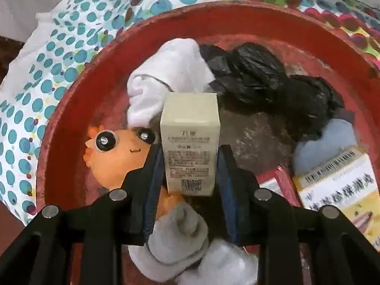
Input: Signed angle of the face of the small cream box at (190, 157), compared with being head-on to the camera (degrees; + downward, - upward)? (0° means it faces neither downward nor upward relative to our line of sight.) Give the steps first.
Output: Normal (right, down, forward): (-0.04, 0.55, -0.83)
Result: 37
